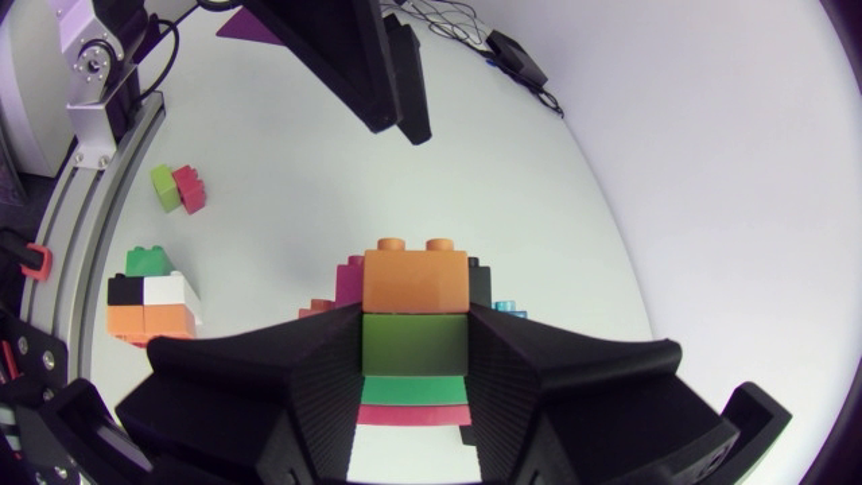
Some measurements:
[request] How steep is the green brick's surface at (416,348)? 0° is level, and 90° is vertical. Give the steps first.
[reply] Normal (right, down, forward): x=0.05, y=-0.09, z=-0.99
Up: x=0.47, y=-0.45, z=-0.76
Result: 35°
